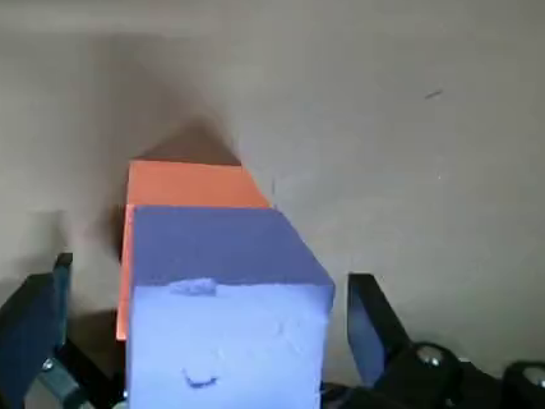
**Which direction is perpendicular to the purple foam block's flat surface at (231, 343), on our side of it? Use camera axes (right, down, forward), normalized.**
(0.24, 0.33, -0.91)

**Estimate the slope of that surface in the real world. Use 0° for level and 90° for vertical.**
2°

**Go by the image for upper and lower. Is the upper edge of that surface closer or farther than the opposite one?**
closer

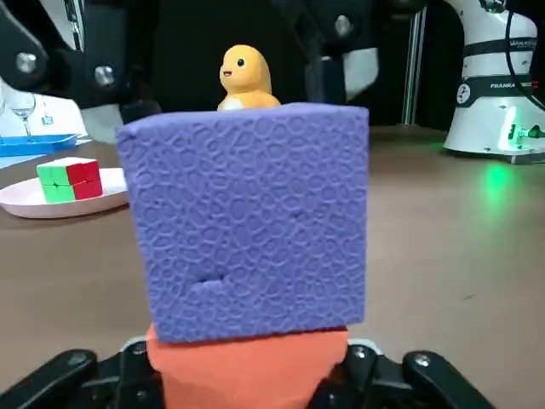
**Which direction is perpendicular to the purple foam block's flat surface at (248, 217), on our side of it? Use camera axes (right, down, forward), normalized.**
(0.11, 0.29, -0.95)

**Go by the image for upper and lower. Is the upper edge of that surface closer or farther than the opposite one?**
closer

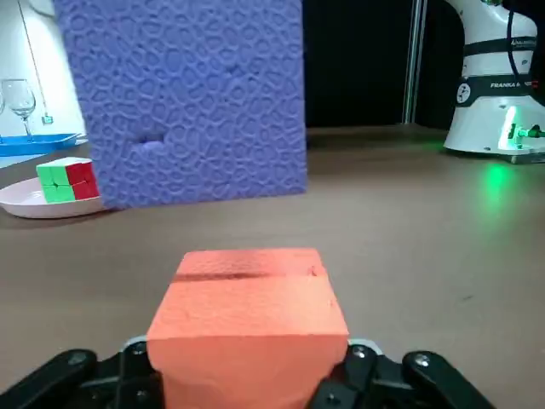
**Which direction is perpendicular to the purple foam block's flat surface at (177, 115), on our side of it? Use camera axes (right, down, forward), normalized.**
(0.03, 0.12, -0.99)

